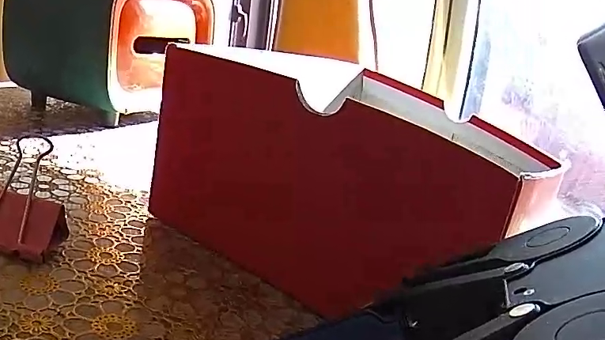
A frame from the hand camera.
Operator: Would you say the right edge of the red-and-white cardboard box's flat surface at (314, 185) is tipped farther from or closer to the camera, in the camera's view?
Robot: closer to the camera
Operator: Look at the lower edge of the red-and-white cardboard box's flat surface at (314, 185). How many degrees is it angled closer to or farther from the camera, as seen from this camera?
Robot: 6° farther from the camera
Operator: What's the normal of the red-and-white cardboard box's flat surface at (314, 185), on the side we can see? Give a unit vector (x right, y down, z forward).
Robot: x=-0.49, y=0.08, z=-0.87
